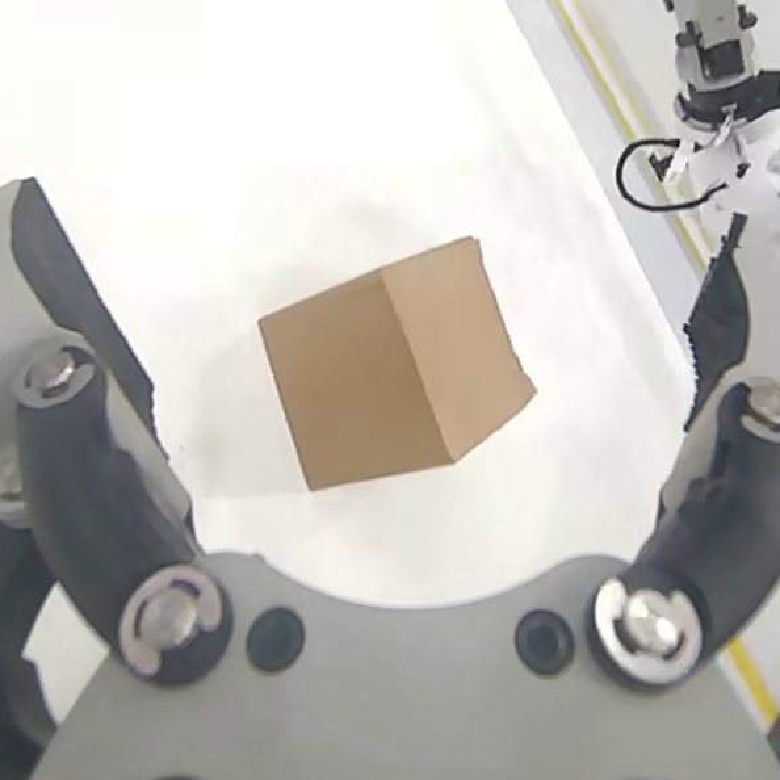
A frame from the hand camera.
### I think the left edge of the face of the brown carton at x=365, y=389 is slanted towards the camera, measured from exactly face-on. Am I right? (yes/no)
no

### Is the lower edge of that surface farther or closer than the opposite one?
farther

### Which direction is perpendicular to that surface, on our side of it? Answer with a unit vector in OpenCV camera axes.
x=-0.53, y=0.36, z=-0.77

